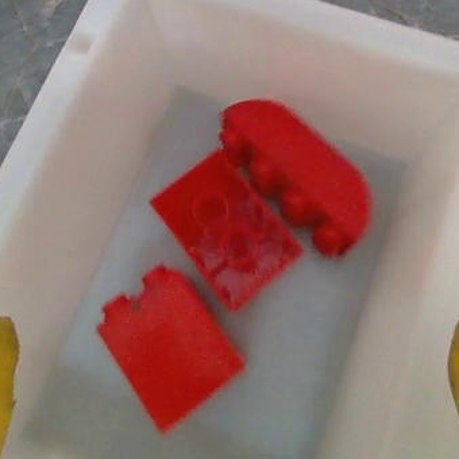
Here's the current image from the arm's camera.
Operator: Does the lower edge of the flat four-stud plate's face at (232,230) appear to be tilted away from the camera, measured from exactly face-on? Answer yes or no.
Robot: no
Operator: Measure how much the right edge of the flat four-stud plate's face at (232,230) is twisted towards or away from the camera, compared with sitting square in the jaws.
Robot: 1 degree towards the camera
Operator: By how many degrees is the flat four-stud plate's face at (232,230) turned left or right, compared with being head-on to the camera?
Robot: 1 degree left
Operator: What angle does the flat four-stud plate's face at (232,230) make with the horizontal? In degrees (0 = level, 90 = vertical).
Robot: 3 degrees
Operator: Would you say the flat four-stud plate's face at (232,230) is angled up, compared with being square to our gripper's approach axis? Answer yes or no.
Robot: yes
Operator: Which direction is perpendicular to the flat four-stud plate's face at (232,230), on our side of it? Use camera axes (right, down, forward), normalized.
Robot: (-0.03, -0.15, -0.99)
